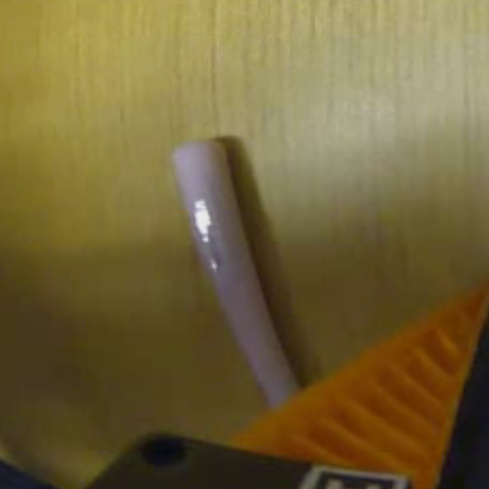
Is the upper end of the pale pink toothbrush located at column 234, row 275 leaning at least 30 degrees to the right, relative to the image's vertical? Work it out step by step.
Ends: upper column 195, row 141; lower column 289, row 405
Result: no
